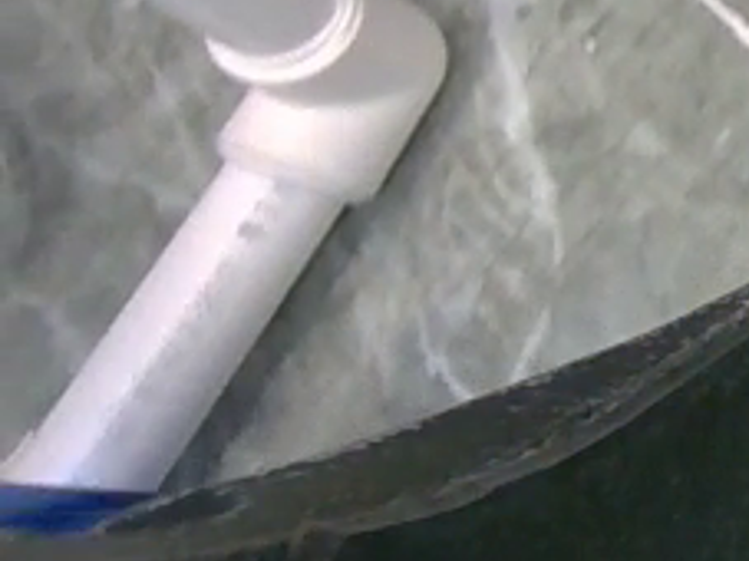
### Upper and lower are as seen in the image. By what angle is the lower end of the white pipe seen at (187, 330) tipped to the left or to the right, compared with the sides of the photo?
To the left by 34 degrees

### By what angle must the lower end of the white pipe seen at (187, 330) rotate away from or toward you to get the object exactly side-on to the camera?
Turn it toward me by 6 degrees

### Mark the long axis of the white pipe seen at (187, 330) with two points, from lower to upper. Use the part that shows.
(75, 495) and (285, 179)

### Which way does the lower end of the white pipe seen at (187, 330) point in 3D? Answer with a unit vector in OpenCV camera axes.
[-0.44, 0.90, 0.05]

